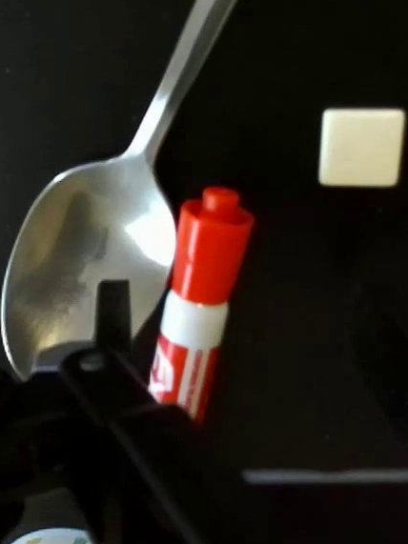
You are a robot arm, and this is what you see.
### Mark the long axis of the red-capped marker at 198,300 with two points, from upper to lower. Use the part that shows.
224,188 and 172,414

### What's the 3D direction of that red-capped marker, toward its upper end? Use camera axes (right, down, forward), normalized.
x=0.21, y=-0.91, z=-0.37

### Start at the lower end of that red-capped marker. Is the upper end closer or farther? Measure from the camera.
closer

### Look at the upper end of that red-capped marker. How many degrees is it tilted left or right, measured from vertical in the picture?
right by 13°

